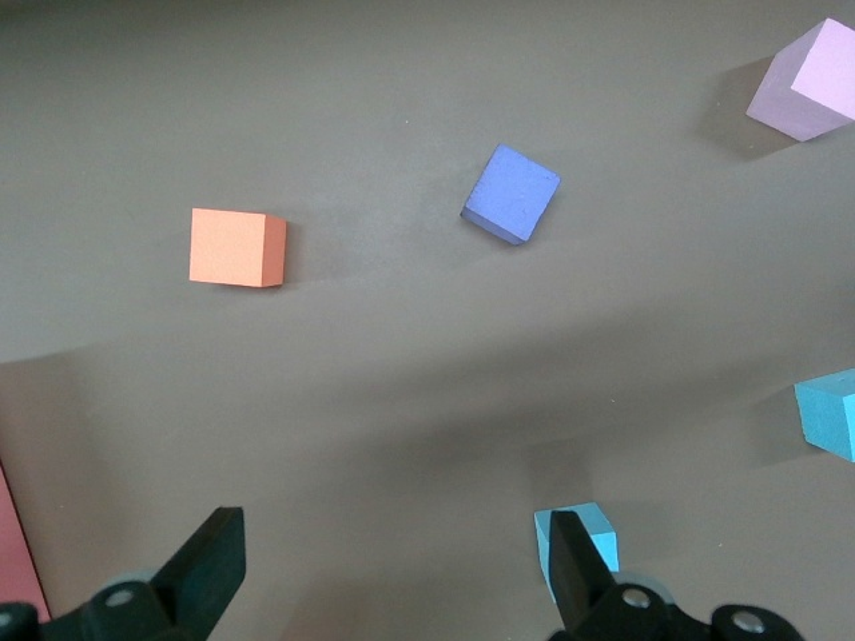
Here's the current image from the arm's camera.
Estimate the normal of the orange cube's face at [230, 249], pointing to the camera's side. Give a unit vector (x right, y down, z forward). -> (0.00, 0.10, -1.00)
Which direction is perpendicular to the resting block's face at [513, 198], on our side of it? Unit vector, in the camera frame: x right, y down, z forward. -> (-0.02, 0.08, -1.00)
